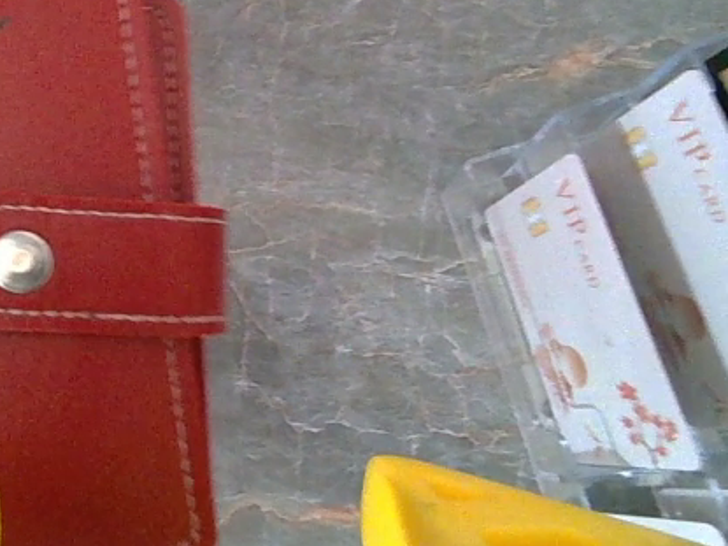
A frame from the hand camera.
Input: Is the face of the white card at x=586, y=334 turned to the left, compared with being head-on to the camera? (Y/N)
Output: Y
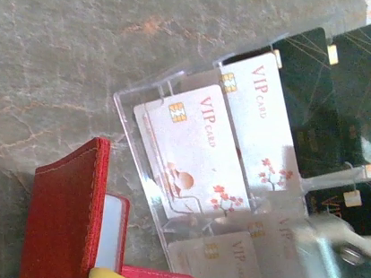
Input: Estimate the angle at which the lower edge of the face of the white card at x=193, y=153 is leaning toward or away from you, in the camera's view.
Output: Away by 22°
